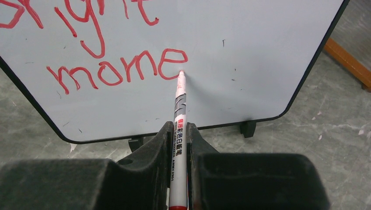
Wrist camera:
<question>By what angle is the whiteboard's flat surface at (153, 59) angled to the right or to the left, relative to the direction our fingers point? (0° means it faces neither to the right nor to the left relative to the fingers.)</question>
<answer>Right by 8 degrees</answer>
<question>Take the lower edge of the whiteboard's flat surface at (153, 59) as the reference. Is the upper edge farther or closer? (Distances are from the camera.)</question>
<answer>Closer</answer>
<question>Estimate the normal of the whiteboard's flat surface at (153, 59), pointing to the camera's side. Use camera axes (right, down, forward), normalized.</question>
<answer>x=0.11, y=0.70, z=-0.70</answer>
